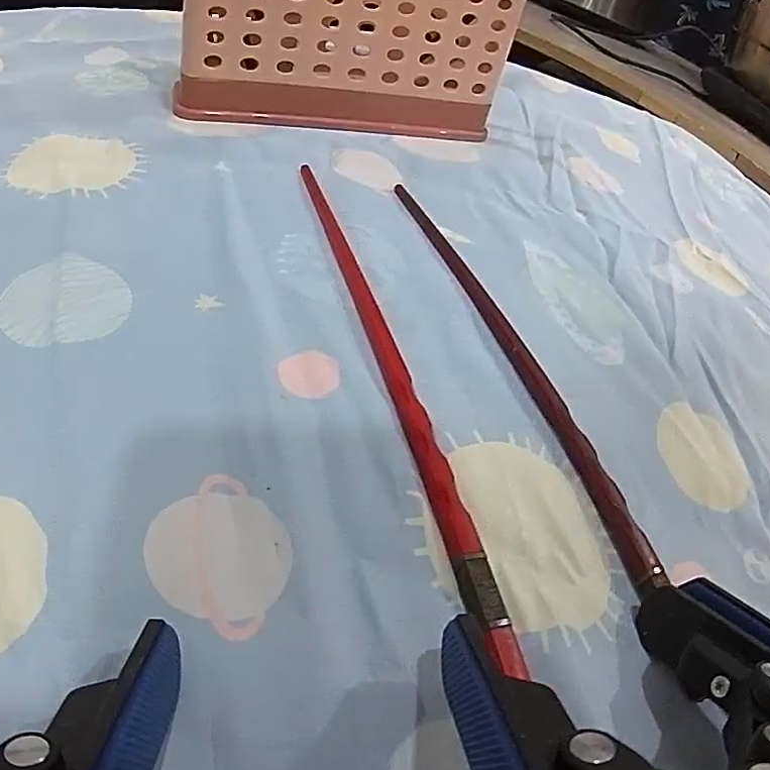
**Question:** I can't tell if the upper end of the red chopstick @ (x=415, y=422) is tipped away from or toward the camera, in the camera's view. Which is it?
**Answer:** away from the camera

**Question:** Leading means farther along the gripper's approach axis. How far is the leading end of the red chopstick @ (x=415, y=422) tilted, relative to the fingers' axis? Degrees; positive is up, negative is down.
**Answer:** 39

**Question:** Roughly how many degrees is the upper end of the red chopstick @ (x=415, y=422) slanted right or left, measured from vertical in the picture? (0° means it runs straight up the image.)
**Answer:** 22 degrees left

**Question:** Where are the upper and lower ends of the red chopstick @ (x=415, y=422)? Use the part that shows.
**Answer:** (x=303, y=165) and (x=511, y=685)

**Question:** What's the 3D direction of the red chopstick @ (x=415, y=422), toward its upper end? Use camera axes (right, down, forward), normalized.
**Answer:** (-0.28, -0.72, 0.64)

